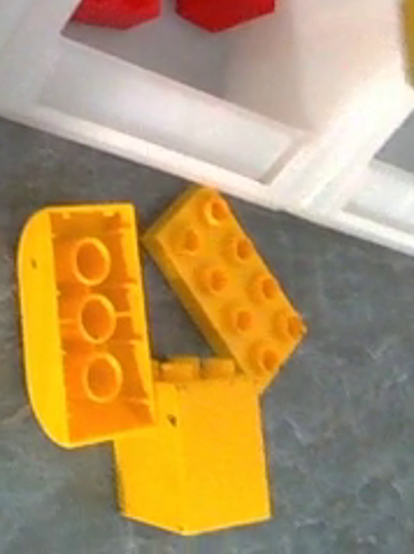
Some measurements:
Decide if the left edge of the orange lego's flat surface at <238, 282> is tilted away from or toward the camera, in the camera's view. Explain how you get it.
Normal (right, down, forward): [0.66, -0.06, -0.75]
Result: Toward
